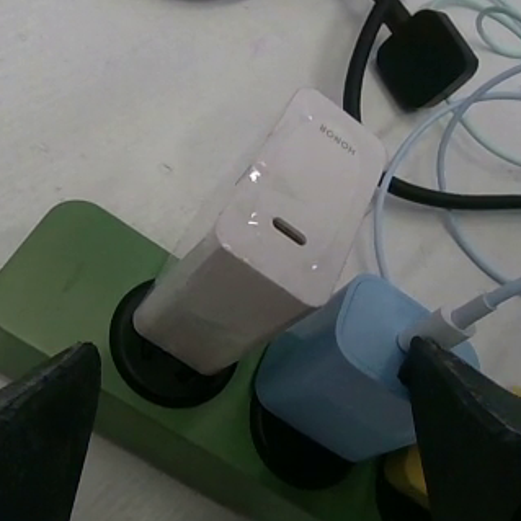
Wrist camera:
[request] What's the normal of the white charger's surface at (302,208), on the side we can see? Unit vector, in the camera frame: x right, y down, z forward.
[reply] [0.41, -0.33, -0.85]
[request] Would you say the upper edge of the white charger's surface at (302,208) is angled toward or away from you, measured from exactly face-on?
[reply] Away
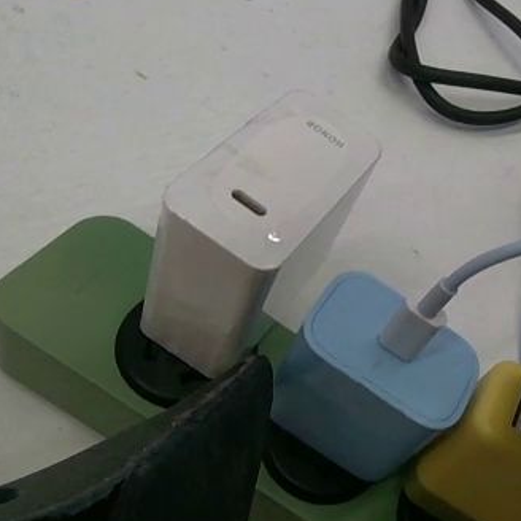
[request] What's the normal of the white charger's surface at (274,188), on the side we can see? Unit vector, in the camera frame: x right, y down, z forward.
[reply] [0.18, -0.47, -0.86]
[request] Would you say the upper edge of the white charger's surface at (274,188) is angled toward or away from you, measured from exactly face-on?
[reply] Away
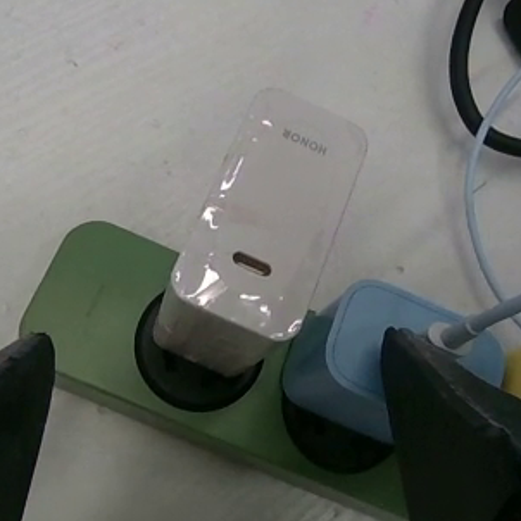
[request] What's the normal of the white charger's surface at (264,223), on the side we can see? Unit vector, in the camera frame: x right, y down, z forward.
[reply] [0.18, -0.26, -0.95]
